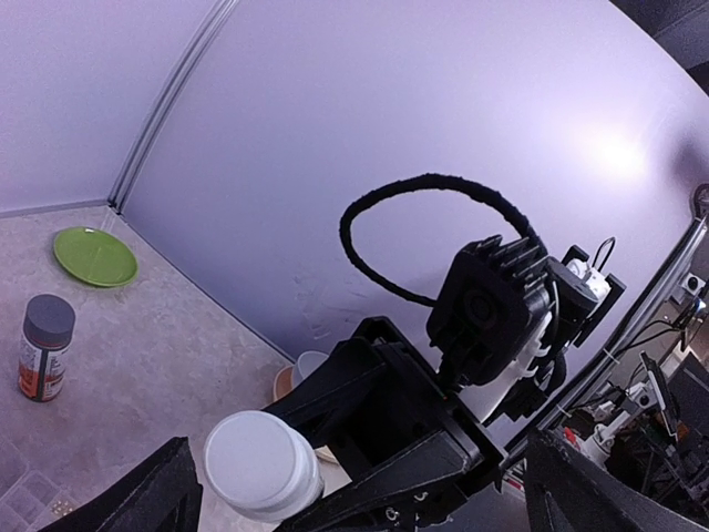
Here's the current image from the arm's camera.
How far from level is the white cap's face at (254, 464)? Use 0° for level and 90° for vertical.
48 deg

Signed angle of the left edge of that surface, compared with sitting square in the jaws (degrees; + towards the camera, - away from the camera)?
1

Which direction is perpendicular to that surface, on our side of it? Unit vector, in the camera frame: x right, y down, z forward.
(0.00, -0.58, -0.82)

